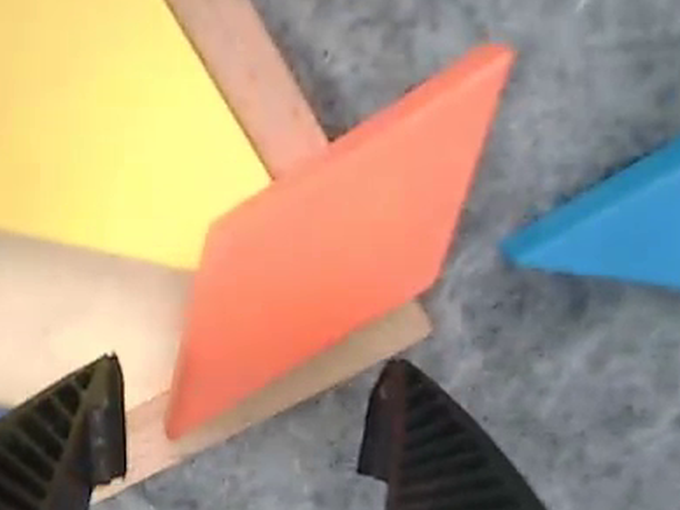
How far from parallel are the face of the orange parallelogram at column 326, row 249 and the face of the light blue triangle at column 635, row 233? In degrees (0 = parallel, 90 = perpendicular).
2 degrees

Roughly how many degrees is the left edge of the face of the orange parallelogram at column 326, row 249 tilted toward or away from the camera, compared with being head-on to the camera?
Toward the camera by 12 degrees

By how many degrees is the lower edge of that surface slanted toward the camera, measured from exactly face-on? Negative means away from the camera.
-24

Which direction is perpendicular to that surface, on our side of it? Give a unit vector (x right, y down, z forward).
x=0.20, y=0.40, z=-0.89

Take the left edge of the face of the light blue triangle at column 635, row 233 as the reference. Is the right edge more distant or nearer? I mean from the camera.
More distant

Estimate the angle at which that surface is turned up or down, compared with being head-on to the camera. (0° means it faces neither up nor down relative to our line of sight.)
Down by 24 degrees

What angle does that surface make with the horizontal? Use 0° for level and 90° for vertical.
1 degree

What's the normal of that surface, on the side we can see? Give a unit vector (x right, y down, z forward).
x=0.17, y=0.39, z=-0.90

